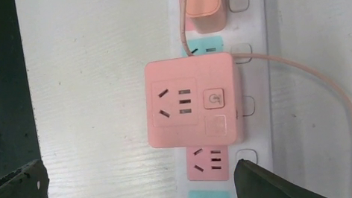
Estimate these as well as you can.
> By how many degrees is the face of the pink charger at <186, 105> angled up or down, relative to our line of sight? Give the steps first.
Normal (right, down, forward): [-0.25, -0.10, -0.96]
Result: Up by 5 deg
